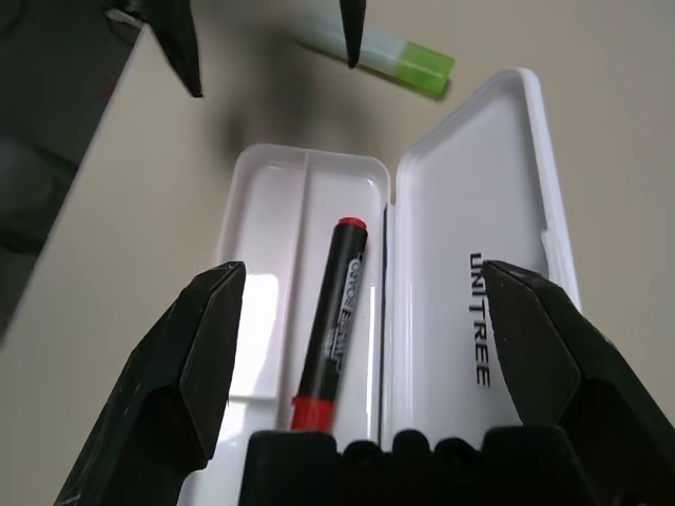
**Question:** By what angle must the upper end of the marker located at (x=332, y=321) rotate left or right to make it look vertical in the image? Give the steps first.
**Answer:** Ends: upper (x=354, y=218); lower (x=309, y=433)
Result: Turn it left by 12 degrees.

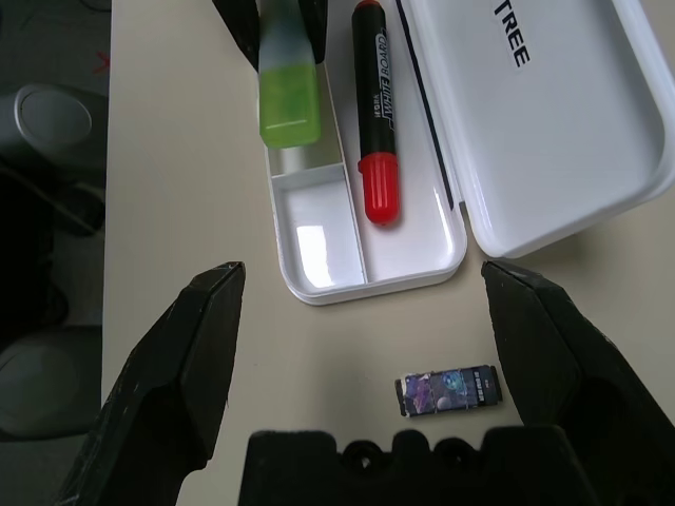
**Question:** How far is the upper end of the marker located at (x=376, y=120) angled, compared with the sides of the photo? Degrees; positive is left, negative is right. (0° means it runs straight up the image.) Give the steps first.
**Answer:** Ends: upper (x=366, y=0); lower (x=384, y=225)
Result: 5

